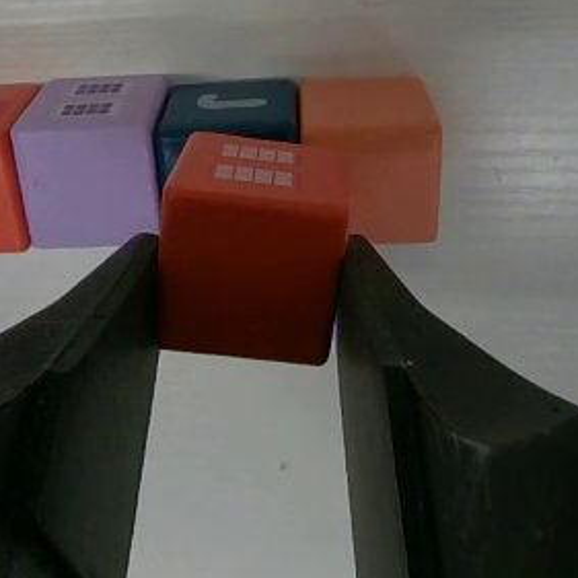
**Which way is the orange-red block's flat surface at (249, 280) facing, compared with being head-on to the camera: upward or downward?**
Downward.

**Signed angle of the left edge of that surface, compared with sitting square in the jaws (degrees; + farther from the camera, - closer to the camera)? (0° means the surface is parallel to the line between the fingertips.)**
1

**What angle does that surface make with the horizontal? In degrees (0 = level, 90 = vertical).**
2°.

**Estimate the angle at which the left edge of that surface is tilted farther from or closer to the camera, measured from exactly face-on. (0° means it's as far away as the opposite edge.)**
Farther from the camera by 4°.

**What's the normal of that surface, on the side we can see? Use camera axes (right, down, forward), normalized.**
(-0.02, 0.55, -0.84)

